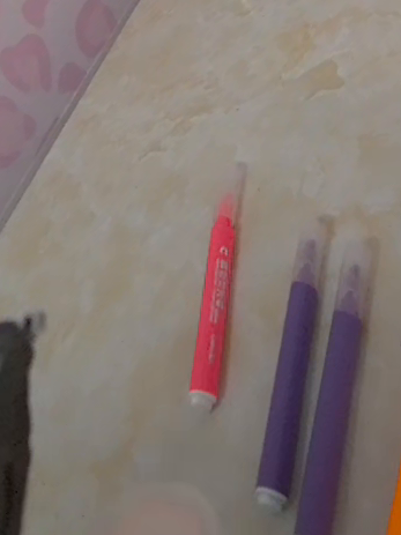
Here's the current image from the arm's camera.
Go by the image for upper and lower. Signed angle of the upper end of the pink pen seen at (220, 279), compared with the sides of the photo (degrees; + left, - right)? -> -7
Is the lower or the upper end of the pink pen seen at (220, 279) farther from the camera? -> The upper end.
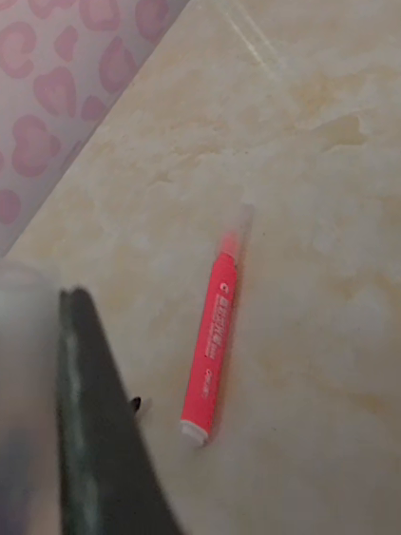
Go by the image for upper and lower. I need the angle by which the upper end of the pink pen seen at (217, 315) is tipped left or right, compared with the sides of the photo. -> 11° right.
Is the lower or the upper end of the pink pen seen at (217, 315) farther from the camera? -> The upper end.
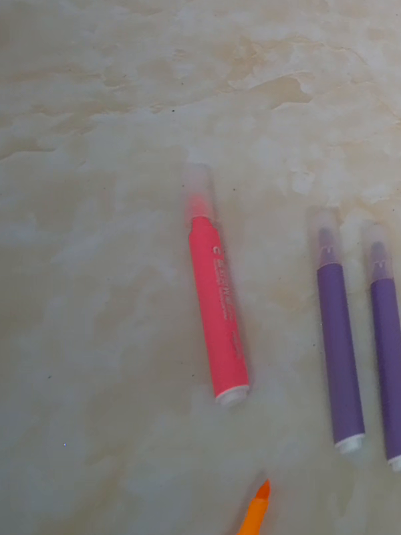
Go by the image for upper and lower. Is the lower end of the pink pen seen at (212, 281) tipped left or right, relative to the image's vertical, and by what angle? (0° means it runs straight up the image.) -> 10° right.
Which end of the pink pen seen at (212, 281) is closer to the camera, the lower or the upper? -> The lower end.
